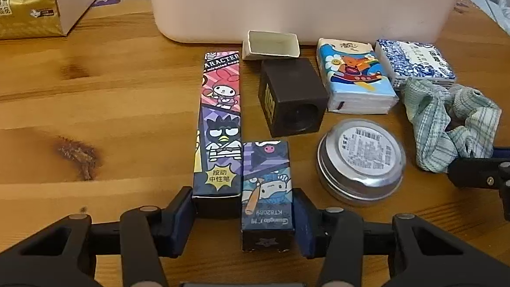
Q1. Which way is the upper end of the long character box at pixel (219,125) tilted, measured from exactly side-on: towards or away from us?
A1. Away from us

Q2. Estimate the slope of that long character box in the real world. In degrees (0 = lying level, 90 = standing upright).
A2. 2 degrees

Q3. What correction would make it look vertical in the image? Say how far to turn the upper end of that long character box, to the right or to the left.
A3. Turn it 2 degrees to the left

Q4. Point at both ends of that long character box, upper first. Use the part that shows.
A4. (222,50) and (217,199)

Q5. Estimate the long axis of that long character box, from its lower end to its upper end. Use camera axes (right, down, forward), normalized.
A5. x=-0.05, y=-0.75, z=0.65

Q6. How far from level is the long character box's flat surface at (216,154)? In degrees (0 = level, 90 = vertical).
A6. 3 degrees

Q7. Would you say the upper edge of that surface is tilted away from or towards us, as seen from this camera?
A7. Away from us

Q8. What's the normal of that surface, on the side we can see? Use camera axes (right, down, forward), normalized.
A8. x=0.03, y=-0.62, z=-0.78

